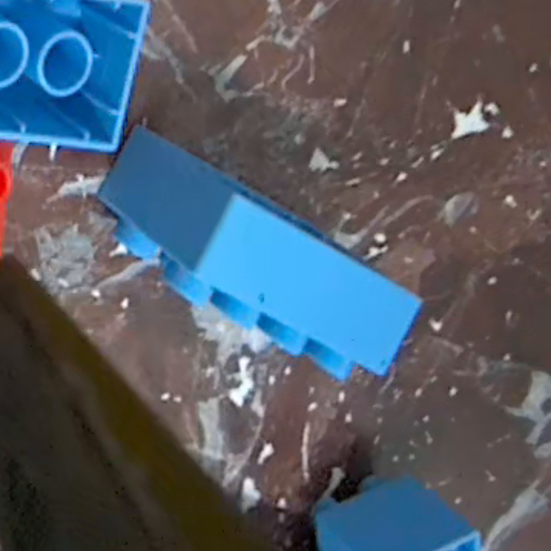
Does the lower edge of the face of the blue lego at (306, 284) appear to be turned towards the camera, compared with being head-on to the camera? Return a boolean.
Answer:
false
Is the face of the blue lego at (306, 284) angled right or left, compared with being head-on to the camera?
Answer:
right
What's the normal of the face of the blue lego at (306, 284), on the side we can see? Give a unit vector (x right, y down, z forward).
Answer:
[0.66, 0.46, -0.59]
